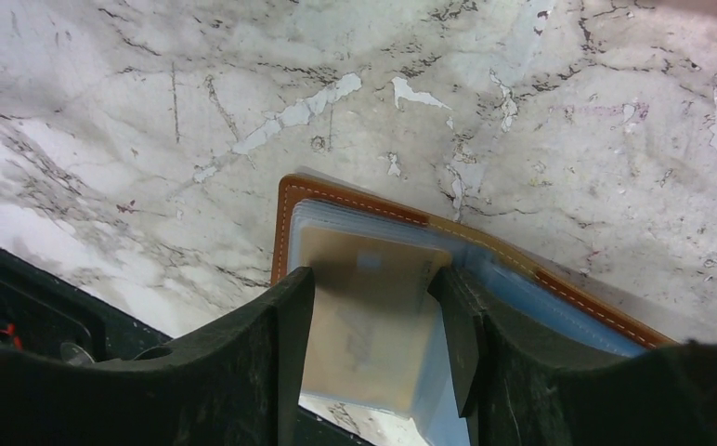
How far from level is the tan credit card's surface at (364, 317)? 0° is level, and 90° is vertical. 11°.
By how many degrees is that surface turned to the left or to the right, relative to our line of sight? 13° to the left.
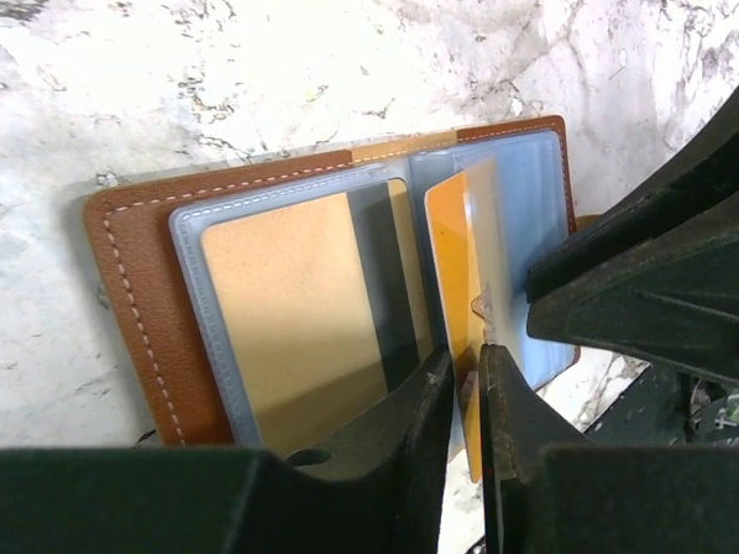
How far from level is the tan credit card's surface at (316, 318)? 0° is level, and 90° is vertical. 1°.
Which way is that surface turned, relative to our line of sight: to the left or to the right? To the right.
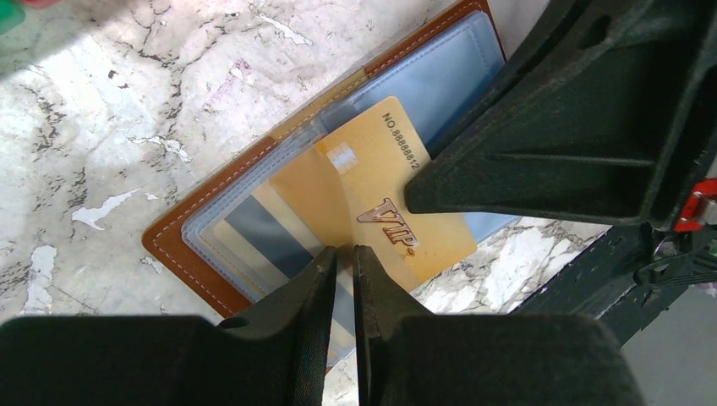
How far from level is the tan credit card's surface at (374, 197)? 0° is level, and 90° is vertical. 14°.
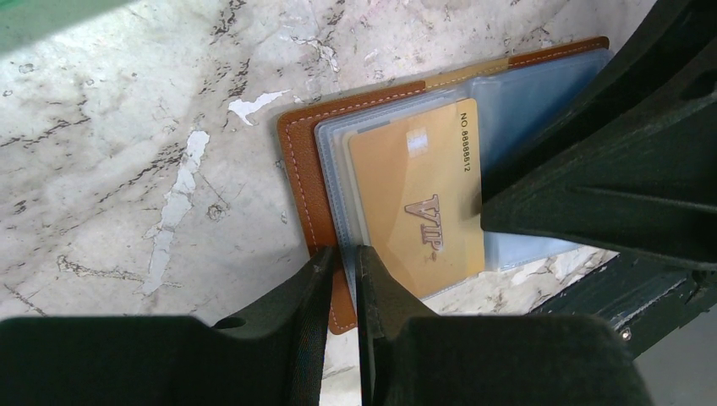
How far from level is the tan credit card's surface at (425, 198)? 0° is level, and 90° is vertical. 3°.
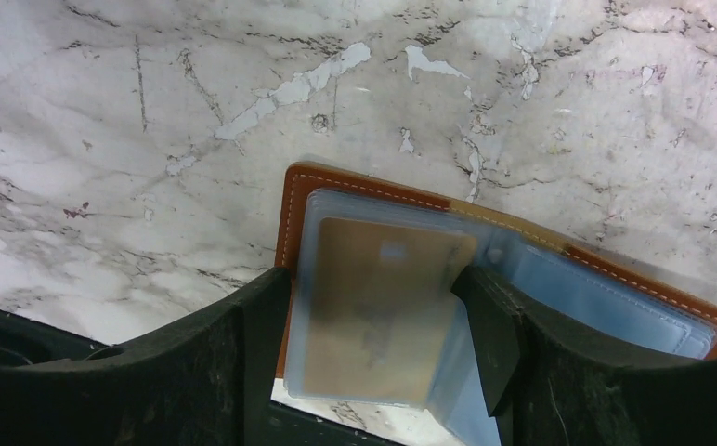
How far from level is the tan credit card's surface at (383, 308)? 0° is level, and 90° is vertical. 8°.
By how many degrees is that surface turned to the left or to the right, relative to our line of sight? 2° to the left.
